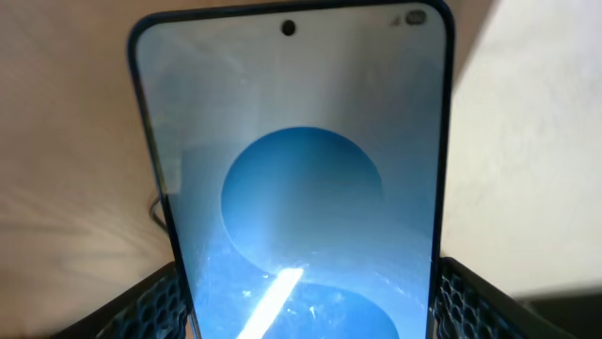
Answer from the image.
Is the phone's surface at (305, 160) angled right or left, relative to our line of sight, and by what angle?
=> 1 degree left
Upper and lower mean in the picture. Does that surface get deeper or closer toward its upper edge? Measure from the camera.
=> closer
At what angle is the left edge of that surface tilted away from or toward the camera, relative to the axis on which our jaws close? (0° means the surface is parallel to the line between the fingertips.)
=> 1 degree away from the camera
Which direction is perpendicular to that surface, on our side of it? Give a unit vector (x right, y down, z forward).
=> x=-0.03, y=0.26, z=-0.97
